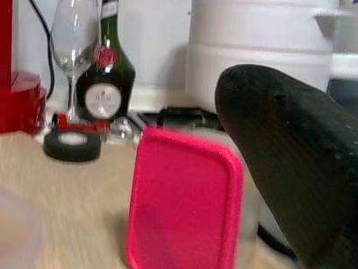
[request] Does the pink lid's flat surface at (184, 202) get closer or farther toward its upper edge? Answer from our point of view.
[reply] Closer
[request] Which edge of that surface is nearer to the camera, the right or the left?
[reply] Right
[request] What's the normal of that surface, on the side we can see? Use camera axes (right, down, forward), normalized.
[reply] x=-0.48, y=0.11, z=-0.87
